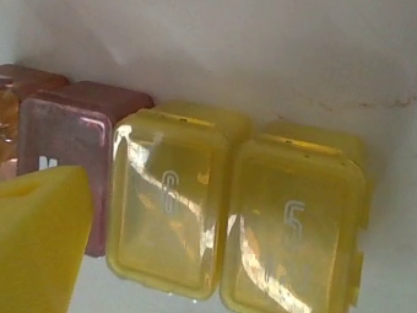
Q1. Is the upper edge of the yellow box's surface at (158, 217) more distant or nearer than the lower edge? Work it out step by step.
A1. Normal (right, down, forward): (-0.40, 0.36, -0.84)
Result: nearer

